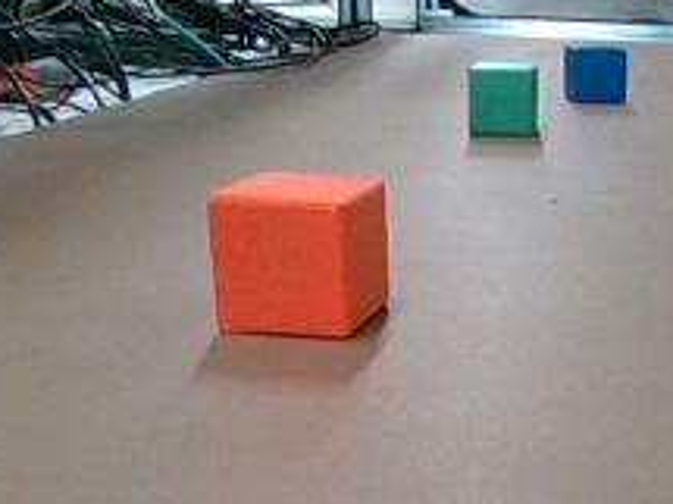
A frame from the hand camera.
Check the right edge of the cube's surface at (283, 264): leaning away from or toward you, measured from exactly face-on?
toward
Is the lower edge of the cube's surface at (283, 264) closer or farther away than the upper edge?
farther away
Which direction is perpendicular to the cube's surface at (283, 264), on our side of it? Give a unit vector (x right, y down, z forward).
x=-0.33, y=0.23, z=-0.92
